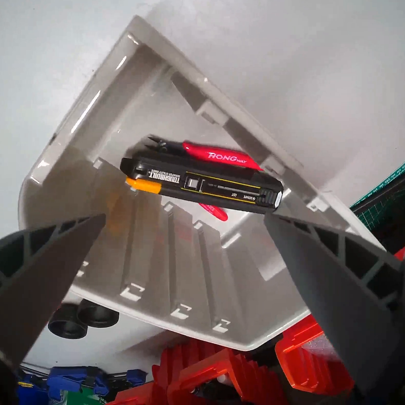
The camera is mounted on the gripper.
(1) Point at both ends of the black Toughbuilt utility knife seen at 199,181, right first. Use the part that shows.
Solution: 282,198 and 120,163
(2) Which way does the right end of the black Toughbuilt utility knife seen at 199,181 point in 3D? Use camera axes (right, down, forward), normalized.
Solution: (0.94, 0.18, 0.31)
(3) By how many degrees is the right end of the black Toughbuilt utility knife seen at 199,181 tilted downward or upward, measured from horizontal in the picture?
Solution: Down by 12°.
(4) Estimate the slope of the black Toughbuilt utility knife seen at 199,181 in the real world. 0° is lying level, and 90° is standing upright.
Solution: 1°.
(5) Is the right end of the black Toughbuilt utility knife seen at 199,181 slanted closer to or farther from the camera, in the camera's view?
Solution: Farther.
